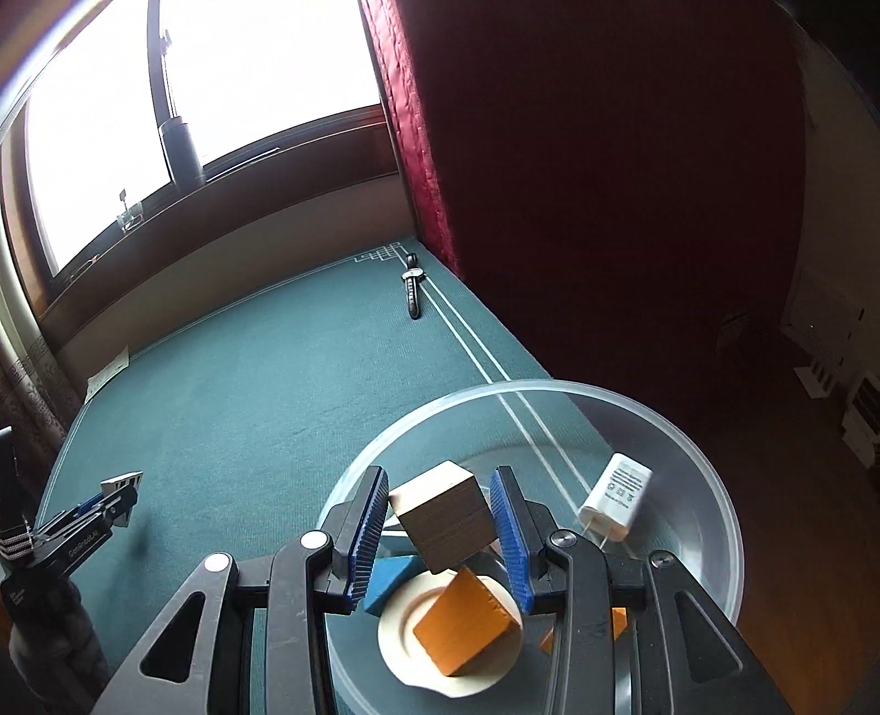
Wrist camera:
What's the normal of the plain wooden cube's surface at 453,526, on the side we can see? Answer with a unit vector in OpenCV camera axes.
(0.28, -0.02, -0.96)
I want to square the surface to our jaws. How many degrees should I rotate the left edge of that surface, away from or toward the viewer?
Turn it 17 degrees away from the viewer.
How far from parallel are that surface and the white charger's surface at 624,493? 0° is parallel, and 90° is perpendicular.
55 degrees.
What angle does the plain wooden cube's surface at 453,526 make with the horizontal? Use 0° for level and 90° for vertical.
56 degrees.
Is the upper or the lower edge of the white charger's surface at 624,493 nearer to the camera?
Lower.
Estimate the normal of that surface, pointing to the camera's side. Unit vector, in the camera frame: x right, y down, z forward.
(-0.12, -0.78, -0.62)
